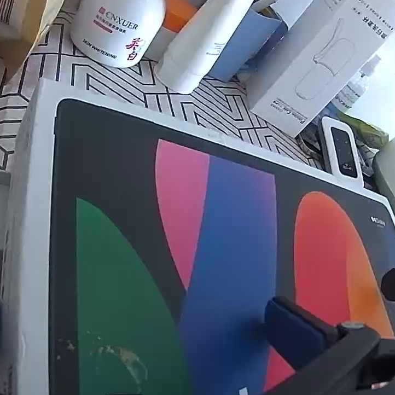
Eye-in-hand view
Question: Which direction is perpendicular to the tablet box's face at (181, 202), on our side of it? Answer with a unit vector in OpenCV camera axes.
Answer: (0.52, -0.45, -0.72)

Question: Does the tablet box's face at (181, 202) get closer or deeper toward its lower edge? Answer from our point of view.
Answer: Closer

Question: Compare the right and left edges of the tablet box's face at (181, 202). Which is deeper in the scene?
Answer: Right

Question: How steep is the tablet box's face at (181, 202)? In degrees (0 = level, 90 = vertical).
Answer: 11 degrees

